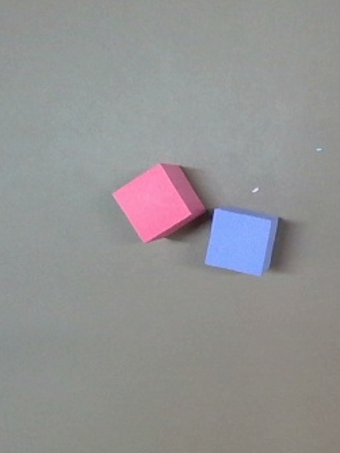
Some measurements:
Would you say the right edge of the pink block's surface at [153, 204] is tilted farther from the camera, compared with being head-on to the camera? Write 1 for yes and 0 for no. 0
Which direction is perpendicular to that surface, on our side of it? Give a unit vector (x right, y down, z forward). [-0.36, 0.07, -0.93]
